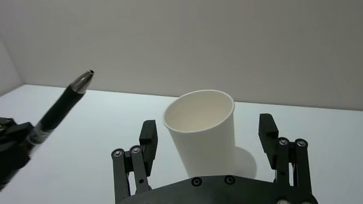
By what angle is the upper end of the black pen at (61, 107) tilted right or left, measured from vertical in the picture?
39° right.
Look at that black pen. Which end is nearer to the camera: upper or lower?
Upper.
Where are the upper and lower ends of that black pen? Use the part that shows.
(92, 70) and (25, 151)
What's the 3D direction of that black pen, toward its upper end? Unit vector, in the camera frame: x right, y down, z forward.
(0.64, -0.63, -0.43)
